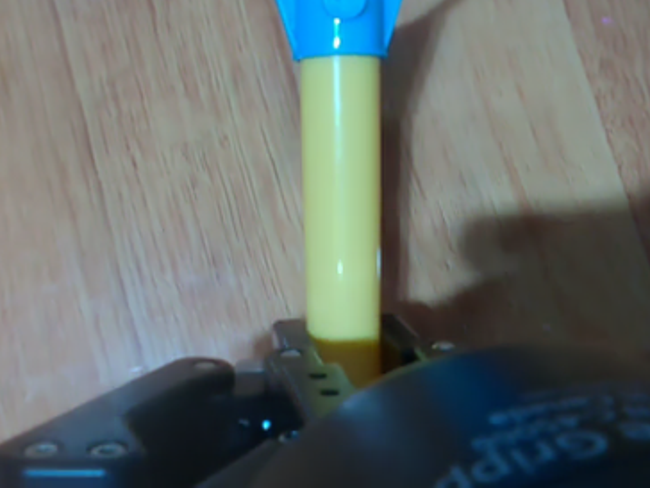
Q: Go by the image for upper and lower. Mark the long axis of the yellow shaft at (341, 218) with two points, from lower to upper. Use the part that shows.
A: (345, 385) and (337, 56)
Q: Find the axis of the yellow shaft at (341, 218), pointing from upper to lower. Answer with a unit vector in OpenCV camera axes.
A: [0.01, 1.00, 0.08]
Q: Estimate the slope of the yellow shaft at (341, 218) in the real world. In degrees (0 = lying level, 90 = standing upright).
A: 12 degrees.
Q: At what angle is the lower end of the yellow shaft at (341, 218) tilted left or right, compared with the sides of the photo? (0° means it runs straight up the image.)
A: 1 degree right.
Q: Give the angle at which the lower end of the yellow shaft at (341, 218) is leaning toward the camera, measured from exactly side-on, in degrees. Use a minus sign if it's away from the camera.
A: -3
